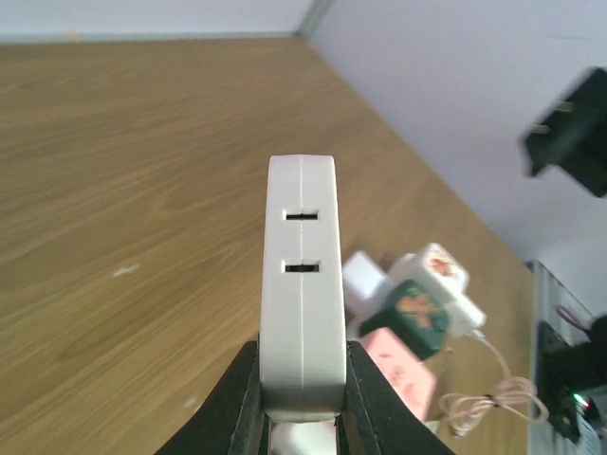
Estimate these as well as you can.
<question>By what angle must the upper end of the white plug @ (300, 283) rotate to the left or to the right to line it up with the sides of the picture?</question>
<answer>turn it left by 1°</answer>
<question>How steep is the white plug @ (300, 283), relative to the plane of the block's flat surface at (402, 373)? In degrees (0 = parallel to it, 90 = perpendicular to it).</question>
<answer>15°</answer>
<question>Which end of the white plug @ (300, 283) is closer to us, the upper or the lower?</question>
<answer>lower</answer>
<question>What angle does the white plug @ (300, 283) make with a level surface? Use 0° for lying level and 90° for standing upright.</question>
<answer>13°</answer>
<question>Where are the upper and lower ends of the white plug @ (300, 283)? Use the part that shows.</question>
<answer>(303, 155) and (297, 421)</answer>
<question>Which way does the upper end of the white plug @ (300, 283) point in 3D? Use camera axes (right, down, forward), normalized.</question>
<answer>[0.02, -0.90, 0.44]</answer>
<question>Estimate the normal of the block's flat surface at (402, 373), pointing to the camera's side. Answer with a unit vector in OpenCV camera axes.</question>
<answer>[0.52, -0.58, -0.62]</answer>
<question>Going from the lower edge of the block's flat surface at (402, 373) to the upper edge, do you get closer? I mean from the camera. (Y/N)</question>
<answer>N</answer>
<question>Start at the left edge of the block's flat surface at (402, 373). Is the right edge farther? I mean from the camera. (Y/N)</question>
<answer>Y</answer>
